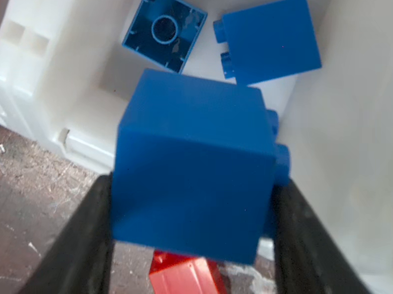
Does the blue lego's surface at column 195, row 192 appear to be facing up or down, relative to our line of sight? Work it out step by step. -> Normal (right, down, forward): [-0.04, 0.48, -0.88]
Result: Down
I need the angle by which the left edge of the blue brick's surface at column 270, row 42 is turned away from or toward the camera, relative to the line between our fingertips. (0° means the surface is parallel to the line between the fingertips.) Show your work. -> Normal (right, down, forward): [-0.05, 0.36, -0.93]
Line between the fingertips: [1.00, -0.01, 0.03]
Result: 5° away from the camera
